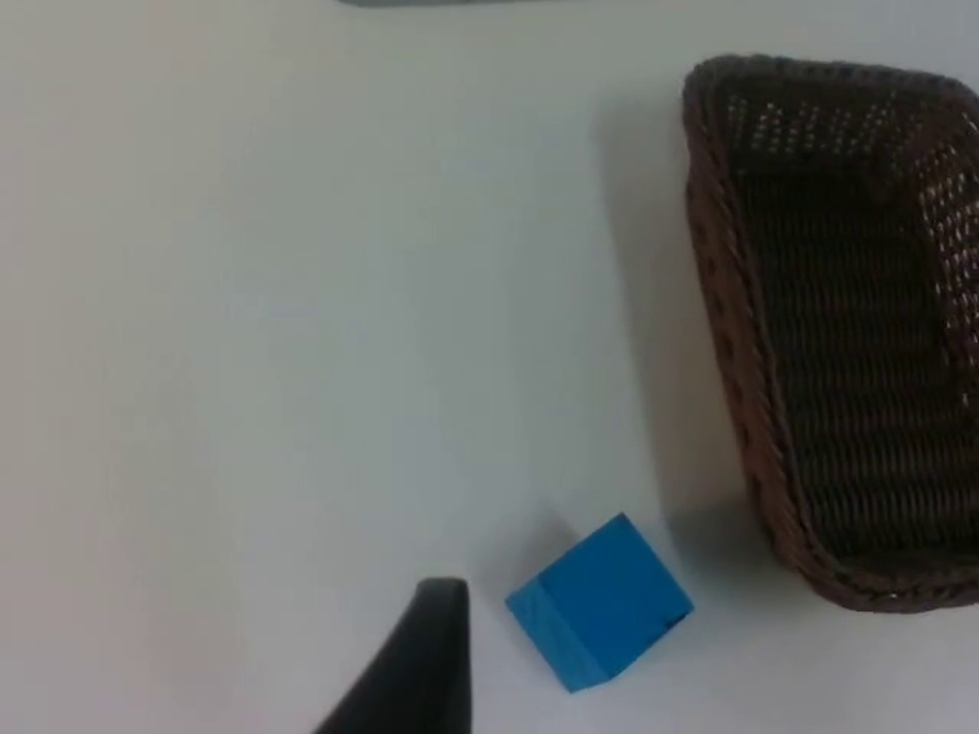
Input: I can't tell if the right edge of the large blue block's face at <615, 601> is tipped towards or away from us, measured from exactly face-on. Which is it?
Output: Away
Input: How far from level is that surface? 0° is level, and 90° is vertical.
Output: 3°
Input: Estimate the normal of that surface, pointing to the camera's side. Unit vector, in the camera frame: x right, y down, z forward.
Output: x=0.20, y=-0.42, z=-0.88
